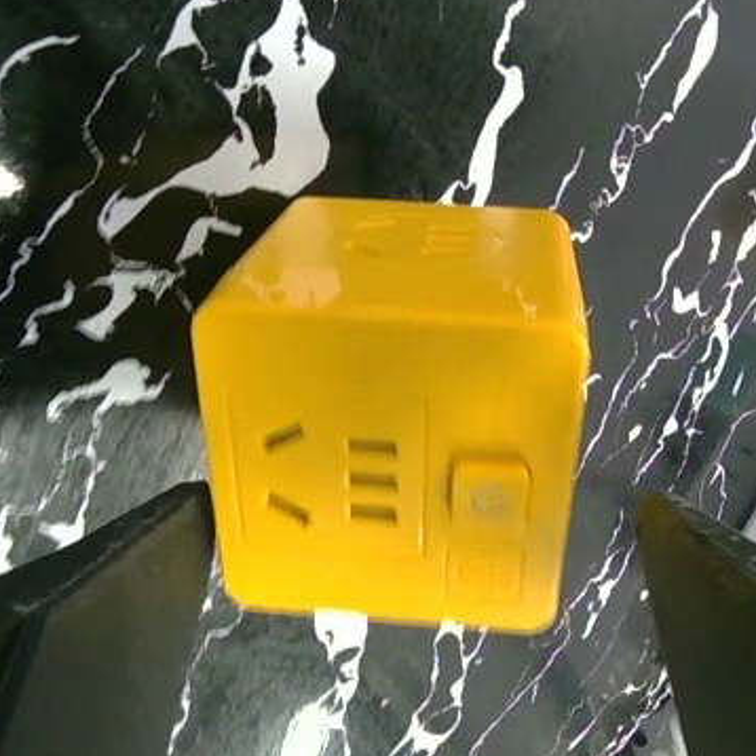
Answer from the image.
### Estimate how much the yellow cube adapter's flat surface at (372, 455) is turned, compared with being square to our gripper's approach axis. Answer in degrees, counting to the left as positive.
6

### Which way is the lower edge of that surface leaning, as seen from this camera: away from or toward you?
away

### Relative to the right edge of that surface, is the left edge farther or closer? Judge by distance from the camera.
farther

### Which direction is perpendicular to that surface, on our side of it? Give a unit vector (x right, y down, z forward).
(-0.16, 0.42, -0.89)

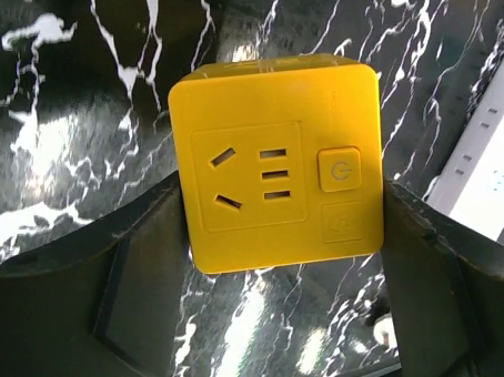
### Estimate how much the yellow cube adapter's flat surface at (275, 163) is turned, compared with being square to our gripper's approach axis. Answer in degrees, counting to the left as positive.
-5

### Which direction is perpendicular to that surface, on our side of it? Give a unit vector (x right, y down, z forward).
(-0.02, 0.35, -0.94)

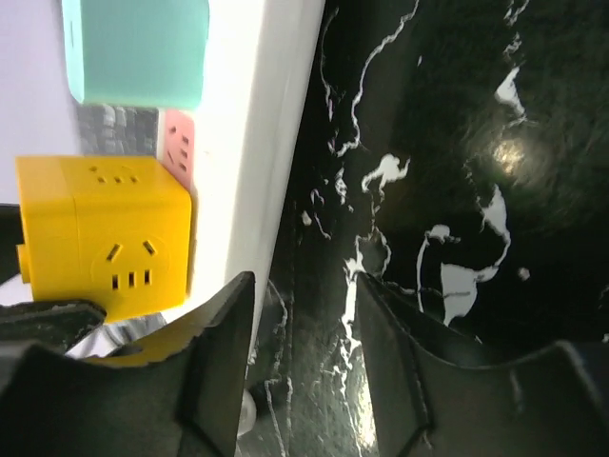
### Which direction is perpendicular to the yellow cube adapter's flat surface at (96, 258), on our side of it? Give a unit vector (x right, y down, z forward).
(0.56, 0.39, -0.73)

